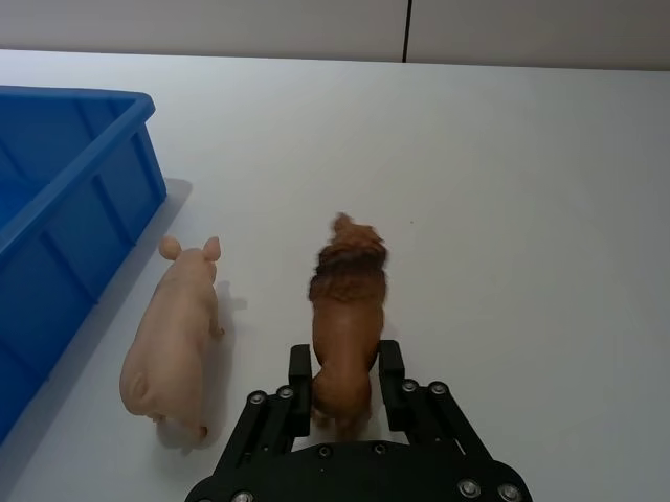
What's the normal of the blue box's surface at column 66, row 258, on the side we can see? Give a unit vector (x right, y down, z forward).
(0.99, 0.13, -0.02)
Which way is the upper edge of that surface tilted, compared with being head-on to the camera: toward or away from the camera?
Toward
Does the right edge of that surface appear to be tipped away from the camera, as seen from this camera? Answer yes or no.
Yes
